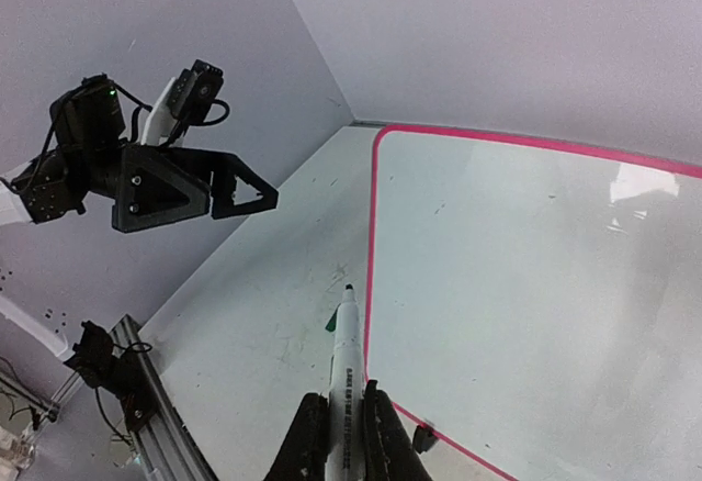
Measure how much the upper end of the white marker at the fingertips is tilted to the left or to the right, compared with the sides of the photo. 2° right
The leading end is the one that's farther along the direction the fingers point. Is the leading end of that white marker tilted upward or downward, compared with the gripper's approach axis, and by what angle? 2° down
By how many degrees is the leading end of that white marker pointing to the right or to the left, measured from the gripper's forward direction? 2° right
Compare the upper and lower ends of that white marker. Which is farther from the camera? upper
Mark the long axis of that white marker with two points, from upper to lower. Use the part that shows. 349,284 and 343,480
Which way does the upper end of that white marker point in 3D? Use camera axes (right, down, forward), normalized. (0.01, -0.46, 0.89)
